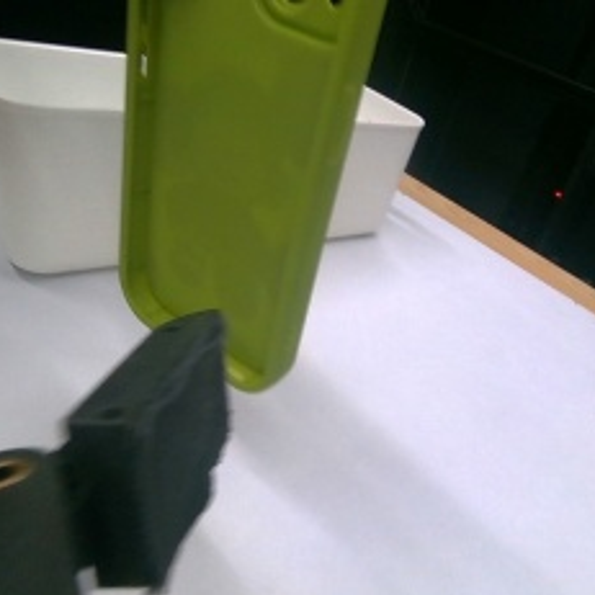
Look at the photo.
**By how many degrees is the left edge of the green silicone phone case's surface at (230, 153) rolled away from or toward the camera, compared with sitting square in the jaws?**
away by 37 degrees

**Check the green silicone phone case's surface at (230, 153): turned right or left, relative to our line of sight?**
left

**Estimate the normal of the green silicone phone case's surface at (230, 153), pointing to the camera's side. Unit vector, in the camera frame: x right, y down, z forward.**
[-0.68, 0.20, -0.70]

